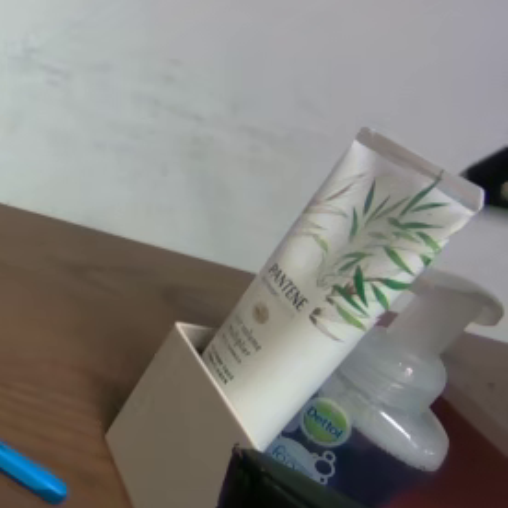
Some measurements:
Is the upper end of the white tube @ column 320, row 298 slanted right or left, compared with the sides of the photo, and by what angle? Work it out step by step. Ends: upper column 429, row 153; lower column 225, row 423
Result: 37 degrees right
